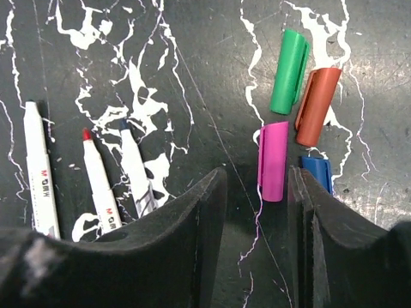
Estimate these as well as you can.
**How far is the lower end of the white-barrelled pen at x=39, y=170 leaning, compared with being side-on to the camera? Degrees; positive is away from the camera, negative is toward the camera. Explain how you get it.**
Ends: lower x=48, y=240; upper x=31, y=101
Axis, upper to lower (right, down, forward): [0.10, 0.99, 0.07]
Result: 4

